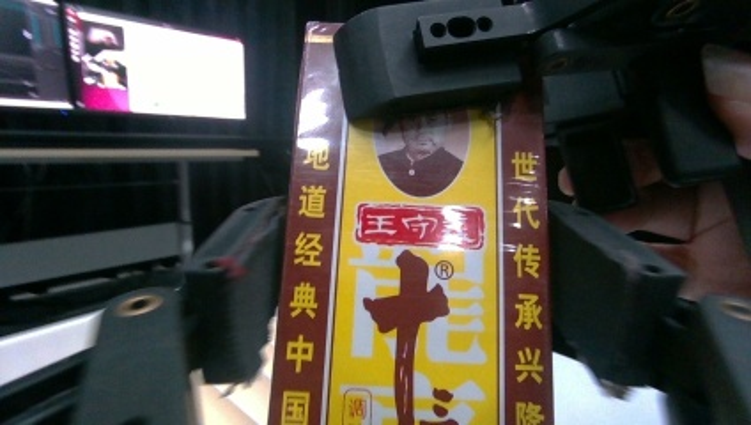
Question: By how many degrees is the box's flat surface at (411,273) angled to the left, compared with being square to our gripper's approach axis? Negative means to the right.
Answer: 1

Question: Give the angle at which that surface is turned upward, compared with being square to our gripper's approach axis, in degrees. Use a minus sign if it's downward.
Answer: 31

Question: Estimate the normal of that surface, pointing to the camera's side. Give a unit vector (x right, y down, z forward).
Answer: x=-0.01, y=-0.24, z=-0.97

